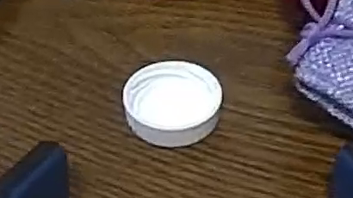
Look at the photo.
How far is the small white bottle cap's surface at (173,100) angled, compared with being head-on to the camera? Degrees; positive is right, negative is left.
-6
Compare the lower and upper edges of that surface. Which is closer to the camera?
lower
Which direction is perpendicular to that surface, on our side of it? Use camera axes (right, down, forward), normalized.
x=-0.08, y=-0.67, z=-0.74
